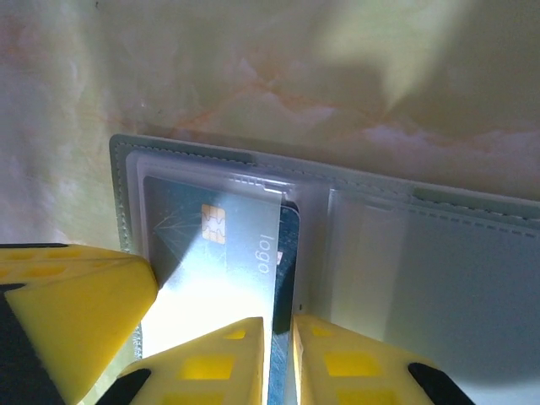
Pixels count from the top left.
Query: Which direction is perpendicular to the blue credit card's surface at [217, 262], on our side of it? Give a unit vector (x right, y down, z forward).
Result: x=-0.48, y=0.29, z=-0.83
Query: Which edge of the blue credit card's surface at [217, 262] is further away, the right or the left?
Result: left
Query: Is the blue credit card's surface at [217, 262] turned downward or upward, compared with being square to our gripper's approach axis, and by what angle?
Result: up by 7 degrees
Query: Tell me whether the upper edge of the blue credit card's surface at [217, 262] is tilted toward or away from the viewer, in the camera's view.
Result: toward
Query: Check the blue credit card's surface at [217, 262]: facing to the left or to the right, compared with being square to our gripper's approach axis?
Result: left
